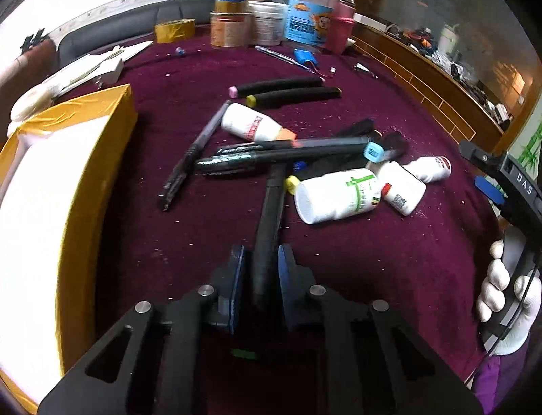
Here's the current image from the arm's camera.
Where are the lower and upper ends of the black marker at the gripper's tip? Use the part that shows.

(x=258, y=311) and (x=277, y=162)

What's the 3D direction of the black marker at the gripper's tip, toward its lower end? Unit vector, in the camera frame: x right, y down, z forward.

(-0.10, 0.84, -0.54)

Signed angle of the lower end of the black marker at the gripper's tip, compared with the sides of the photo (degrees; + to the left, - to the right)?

7

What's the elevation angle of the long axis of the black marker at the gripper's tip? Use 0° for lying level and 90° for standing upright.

1°.

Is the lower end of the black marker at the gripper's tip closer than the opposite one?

Yes.

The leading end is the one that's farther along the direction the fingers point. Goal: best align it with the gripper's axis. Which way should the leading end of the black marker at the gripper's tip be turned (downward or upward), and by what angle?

Turn it 40° downward.

